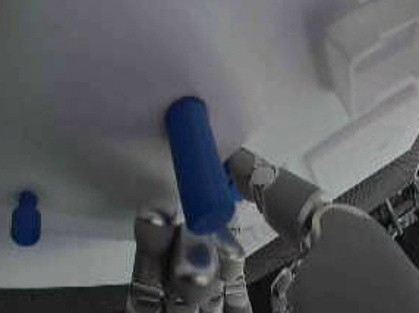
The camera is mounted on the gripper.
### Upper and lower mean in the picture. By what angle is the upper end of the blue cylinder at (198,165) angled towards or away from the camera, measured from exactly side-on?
37 deg away from the camera

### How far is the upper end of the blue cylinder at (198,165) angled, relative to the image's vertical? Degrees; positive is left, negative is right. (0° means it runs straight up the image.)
16

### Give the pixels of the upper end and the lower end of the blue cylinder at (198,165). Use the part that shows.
(180,99) and (218,229)

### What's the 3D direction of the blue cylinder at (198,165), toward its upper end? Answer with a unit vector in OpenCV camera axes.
[-0.31, -0.76, 0.57]

